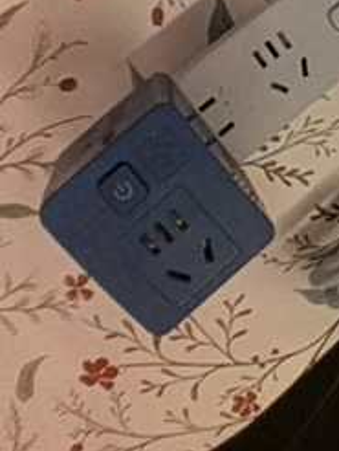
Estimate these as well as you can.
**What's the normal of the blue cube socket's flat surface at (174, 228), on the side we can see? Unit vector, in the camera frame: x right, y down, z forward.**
x=0.06, y=0.36, z=-0.93

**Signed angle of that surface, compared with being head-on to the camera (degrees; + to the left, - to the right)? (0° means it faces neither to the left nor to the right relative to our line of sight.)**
-4

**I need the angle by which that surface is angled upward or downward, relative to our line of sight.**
21 degrees down.

